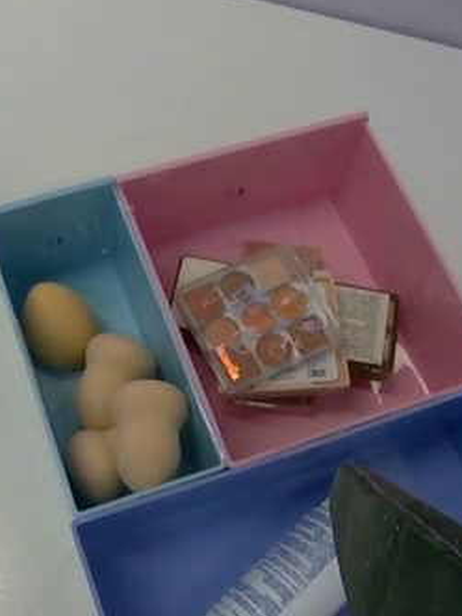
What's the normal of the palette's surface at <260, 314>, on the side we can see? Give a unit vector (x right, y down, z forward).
(0.11, -0.44, -0.89)
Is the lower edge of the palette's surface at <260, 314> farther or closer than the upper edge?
Closer.
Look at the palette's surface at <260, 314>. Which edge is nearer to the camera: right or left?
Left.
